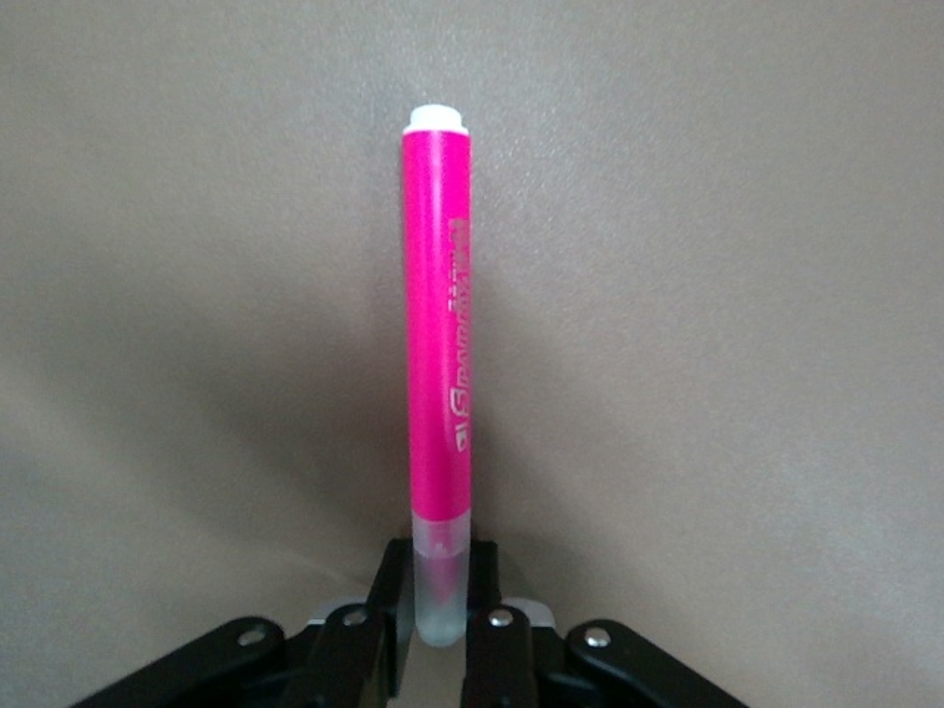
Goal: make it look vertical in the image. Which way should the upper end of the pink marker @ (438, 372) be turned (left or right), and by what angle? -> Turn it right by 1 deg.
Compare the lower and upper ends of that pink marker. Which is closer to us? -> The upper end.
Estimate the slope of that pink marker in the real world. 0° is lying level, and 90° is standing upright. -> 3 deg.
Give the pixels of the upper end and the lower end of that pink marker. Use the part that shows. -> (434, 105) and (443, 645)
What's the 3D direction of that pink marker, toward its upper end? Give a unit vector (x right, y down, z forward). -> (0.00, -0.97, -0.24)
